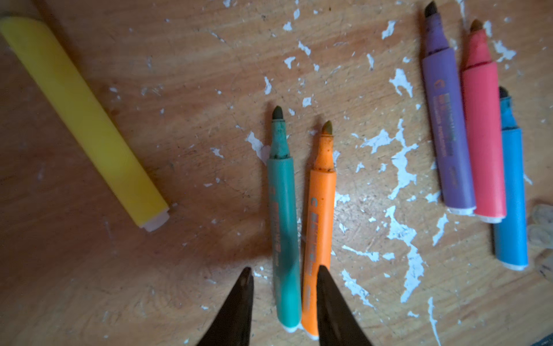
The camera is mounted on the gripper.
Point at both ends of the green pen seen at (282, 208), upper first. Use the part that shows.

(276, 106) and (290, 332)

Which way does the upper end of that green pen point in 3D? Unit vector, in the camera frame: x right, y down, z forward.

x=-0.06, y=-0.99, z=-0.16

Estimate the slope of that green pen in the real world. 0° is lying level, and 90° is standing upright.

1°

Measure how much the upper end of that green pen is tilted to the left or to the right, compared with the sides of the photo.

Left by 3°

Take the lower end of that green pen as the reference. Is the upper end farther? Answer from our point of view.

No

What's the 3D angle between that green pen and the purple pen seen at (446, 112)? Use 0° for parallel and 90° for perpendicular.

14°

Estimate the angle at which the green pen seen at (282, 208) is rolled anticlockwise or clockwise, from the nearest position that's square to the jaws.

Anticlockwise by 4°

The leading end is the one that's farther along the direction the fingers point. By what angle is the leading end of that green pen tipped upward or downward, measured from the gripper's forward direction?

Up by 71°

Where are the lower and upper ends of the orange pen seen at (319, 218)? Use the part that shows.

(306, 337) and (330, 121)

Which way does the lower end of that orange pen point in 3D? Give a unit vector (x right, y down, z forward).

x=-0.08, y=0.98, z=0.16

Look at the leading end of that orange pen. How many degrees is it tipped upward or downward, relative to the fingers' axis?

Up by 71°

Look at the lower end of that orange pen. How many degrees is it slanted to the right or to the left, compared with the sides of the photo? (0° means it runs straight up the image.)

Left by 6°

